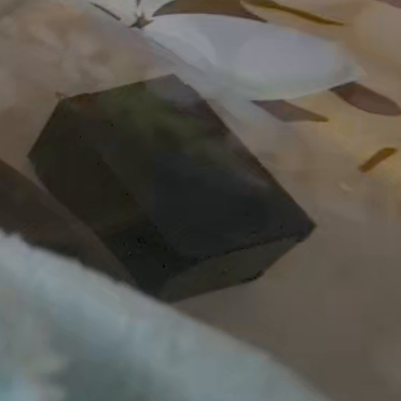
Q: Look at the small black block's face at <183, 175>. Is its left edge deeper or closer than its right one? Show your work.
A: Normal (right, down, forward): [0.44, -0.58, -0.69]
Result: Closer.
